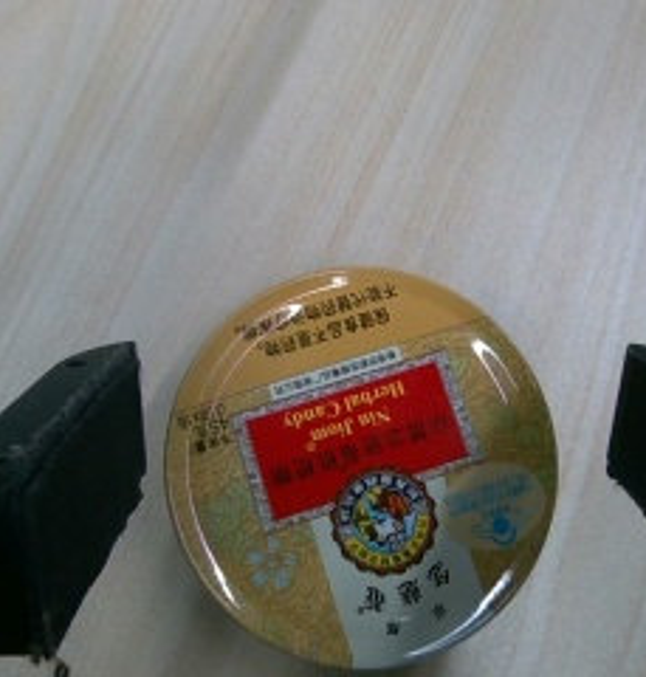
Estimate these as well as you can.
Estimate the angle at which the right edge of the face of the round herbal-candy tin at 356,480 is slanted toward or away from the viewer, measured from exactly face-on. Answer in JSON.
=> {"direction": "away", "degrees": 6}
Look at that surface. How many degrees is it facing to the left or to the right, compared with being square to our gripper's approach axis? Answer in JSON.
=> {"direction": "right", "degrees": 3}
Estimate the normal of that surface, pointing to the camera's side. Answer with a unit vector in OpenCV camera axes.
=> x=0.05, y=-0.20, z=-0.98
